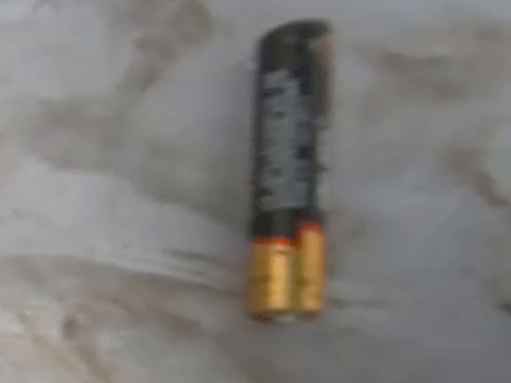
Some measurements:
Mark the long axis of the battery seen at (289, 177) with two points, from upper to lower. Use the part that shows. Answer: (291, 22) and (287, 319)
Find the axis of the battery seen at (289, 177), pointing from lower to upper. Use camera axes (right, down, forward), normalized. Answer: (-0.06, -0.95, 0.32)
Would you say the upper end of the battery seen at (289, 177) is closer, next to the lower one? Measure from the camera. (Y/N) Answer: N
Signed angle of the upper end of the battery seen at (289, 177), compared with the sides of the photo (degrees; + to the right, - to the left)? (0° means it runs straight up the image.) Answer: 1
